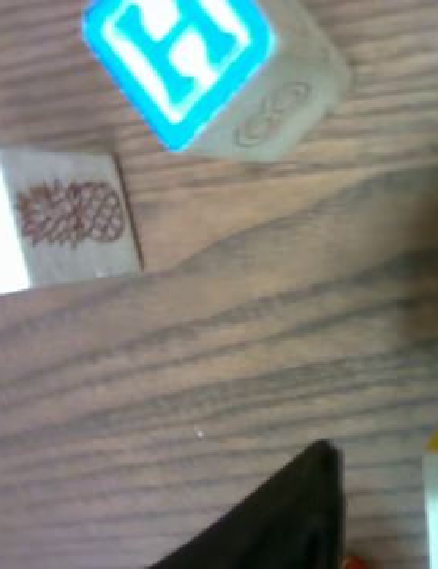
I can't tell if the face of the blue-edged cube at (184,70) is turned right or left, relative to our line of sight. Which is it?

Left

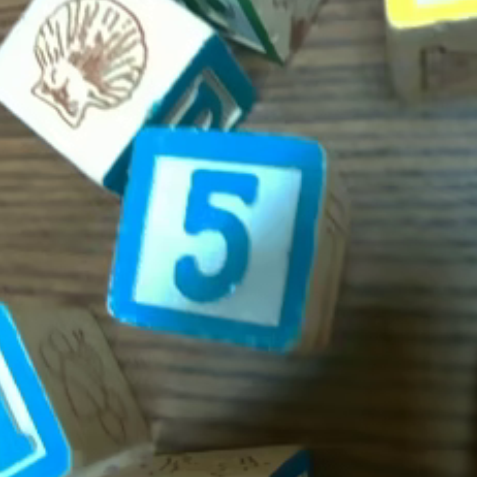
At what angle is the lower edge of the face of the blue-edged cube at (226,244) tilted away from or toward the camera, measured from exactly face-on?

Toward the camera by 8°

